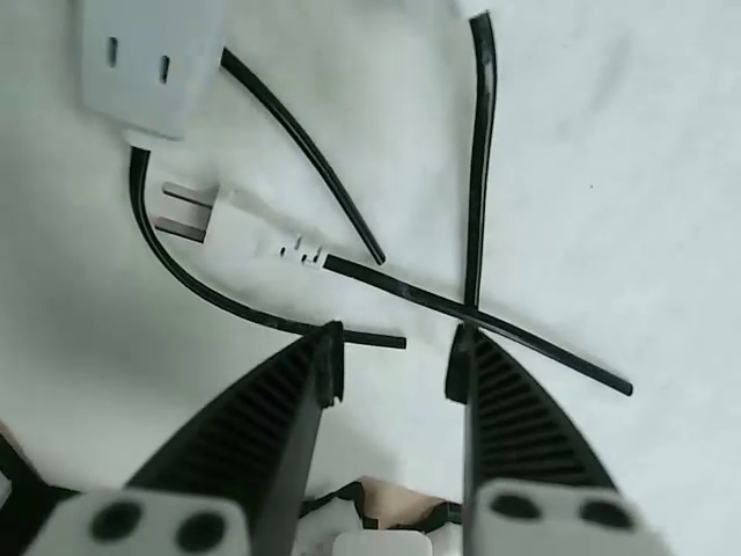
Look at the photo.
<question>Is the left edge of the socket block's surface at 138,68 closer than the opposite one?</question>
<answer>No</answer>
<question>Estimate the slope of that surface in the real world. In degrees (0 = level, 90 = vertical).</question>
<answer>5°</answer>
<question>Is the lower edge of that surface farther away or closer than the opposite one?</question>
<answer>Farther away</answer>
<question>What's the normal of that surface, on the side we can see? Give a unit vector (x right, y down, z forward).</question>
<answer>[-0.08, 0.57, -0.82]</answer>
